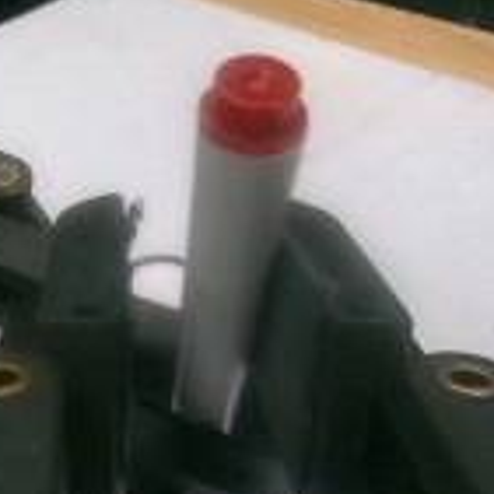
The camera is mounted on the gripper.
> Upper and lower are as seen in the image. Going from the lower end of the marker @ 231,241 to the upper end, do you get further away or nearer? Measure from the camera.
Nearer
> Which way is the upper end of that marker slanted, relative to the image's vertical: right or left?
Right
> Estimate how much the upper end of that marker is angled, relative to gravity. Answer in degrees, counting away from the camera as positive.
4
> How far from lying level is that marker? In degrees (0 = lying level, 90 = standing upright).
79 deg
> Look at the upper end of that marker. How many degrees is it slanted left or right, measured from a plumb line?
10 deg right
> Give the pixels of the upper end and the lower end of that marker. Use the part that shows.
265,56 and 198,424
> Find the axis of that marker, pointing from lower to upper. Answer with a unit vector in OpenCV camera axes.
x=0.16, y=-0.81, z=-0.56
